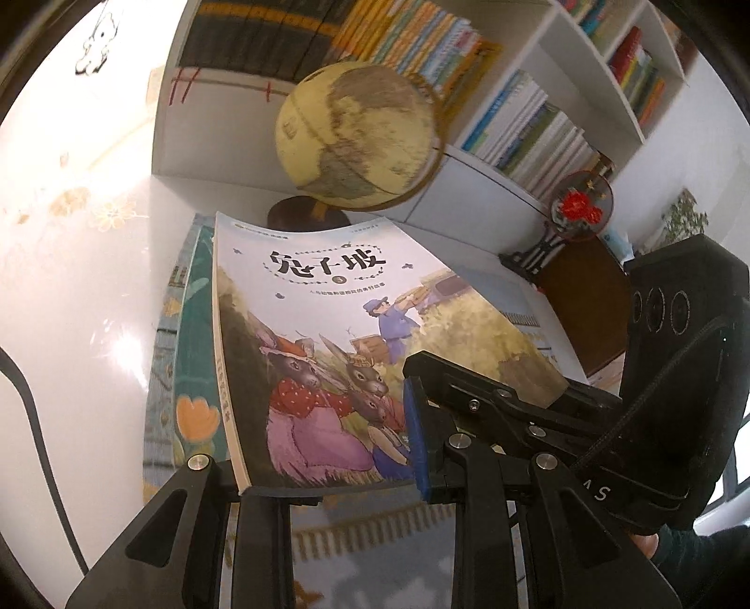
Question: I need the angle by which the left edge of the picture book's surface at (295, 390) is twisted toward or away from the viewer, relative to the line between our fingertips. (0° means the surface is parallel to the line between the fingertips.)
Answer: 33 degrees toward the viewer.

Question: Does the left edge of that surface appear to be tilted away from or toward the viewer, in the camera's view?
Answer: Toward the viewer.

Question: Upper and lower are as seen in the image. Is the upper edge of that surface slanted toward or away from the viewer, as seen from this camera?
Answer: Away from the viewer.

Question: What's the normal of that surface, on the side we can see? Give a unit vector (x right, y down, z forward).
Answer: x=0.56, y=-0.76, z=-0.33

